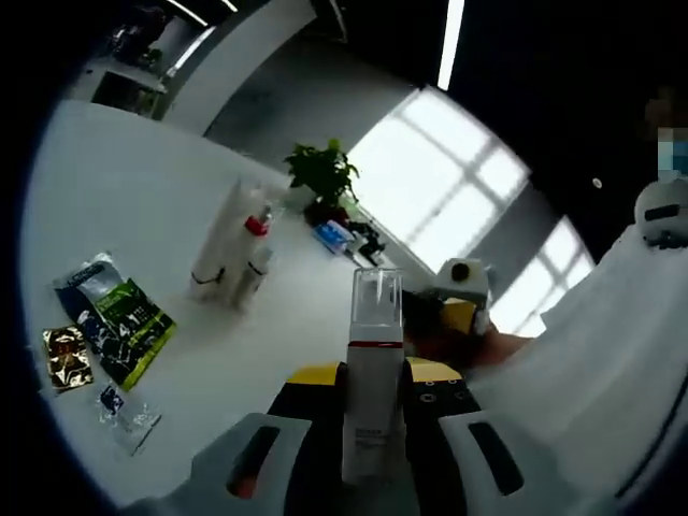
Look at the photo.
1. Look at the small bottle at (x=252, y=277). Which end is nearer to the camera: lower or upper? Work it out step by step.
Ends: lower (x=236, y=308); upper (x=268, y=247)
Axis, upper to lower (right, down, forward): [-0.58, 0.79, 0.22]
Result: the upper end
